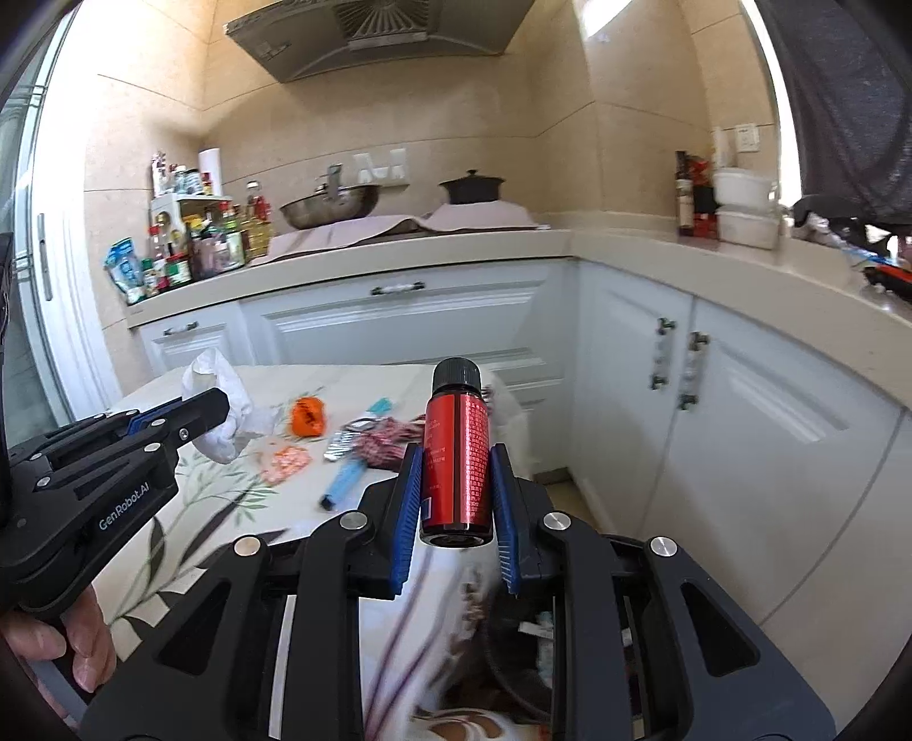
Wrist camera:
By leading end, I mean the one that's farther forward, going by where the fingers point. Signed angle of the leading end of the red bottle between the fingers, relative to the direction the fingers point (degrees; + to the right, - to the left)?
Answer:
1
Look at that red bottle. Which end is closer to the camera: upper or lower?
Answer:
the lower end
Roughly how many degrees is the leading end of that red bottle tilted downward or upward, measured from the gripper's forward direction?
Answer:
32 deg upward
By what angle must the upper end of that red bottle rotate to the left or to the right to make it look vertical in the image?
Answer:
turn it 1 deg to the left
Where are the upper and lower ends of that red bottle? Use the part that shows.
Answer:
458,357 and 454,547
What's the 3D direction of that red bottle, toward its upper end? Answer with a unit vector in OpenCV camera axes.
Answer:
[0.02, -0.74, 0.68]
